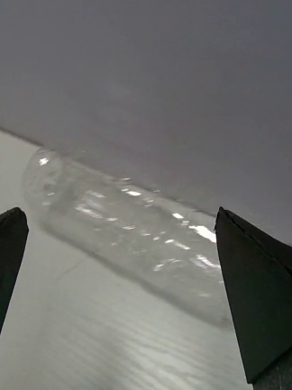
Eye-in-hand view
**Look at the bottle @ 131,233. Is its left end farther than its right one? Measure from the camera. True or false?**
True.

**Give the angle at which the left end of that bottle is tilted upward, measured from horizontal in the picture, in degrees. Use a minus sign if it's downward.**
31

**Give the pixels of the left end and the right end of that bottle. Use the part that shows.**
24,168 and 242,299

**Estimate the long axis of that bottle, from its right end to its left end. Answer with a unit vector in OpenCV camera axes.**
(-0.82, -0.44, 0.38)

